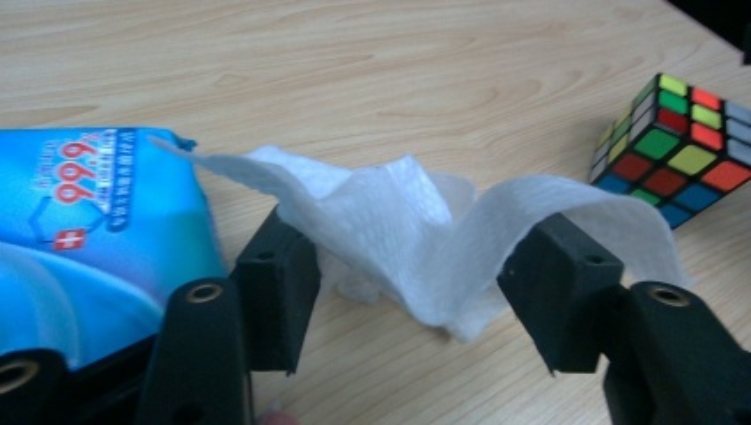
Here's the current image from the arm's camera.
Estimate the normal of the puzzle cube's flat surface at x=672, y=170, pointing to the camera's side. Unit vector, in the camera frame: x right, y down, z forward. (-0.49, 0.62, -0.61)
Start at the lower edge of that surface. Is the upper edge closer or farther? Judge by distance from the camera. Closer.
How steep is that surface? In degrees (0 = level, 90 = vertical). 86 deg.
